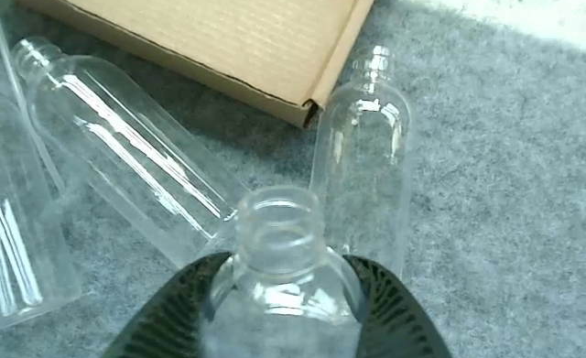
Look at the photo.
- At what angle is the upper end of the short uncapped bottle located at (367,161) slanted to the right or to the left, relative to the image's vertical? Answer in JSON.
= {"direction": "right", "degrees": 1}
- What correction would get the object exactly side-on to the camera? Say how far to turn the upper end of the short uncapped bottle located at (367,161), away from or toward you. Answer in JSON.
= {"turn": "toward", "degrees": 10}
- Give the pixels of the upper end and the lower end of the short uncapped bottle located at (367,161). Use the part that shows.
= (369,45) and (364,272)
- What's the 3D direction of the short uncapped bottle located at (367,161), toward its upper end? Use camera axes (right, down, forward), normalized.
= x=0.04, y=-0.99, z=0.11
